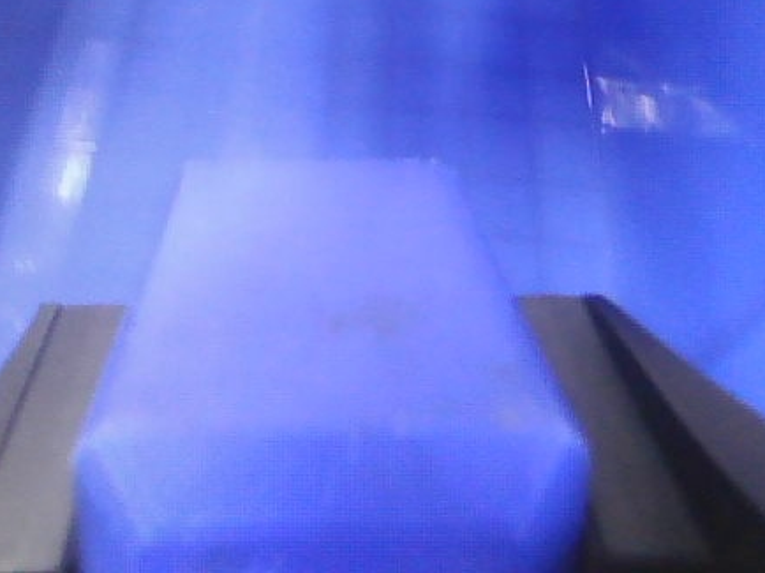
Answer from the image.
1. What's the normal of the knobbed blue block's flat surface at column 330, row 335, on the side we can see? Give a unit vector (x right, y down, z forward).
(0.03, -0.82, -0.57)
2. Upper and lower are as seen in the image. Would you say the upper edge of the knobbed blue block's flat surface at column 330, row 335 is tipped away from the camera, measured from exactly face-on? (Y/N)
Y
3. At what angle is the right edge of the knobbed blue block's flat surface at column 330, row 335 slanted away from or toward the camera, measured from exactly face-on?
0 degrees
